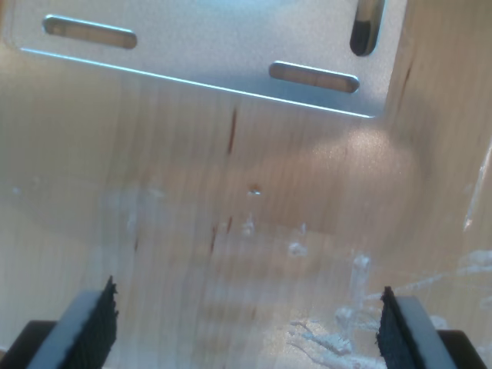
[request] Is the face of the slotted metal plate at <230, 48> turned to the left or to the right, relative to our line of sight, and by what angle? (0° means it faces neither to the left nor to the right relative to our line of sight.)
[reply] 2 degrees left
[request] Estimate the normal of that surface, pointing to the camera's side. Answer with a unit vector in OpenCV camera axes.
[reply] x=-0.01, y=0.18, z=-0.98
